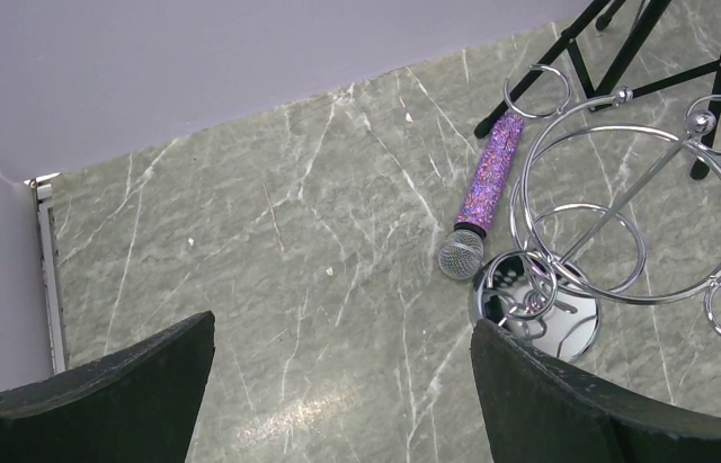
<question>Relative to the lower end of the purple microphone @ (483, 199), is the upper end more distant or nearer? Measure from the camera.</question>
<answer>More distant</answer>
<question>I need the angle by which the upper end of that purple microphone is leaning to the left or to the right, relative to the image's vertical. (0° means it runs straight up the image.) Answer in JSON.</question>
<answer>{"direction": "right", "degrees": 20}</answer>
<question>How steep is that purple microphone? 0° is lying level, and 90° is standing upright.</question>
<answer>4°</answer>
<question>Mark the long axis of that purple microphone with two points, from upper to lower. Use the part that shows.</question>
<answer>(513, 113) and (454, 278)</answer>
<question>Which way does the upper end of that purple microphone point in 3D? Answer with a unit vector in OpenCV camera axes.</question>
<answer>x=0.39, y=-0.80, z=0.45</answer>
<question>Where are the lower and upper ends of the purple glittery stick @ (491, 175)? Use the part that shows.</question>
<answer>(470, 233) and (512, 113)</answer>
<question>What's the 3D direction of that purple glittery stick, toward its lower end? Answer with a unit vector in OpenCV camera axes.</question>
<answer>x=-0.38, y=0.82, z=-0.44</answer>
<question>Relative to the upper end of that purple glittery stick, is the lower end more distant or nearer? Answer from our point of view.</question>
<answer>Nearer</answer>
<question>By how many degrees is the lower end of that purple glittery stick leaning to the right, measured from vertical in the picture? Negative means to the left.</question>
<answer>-19</answer>
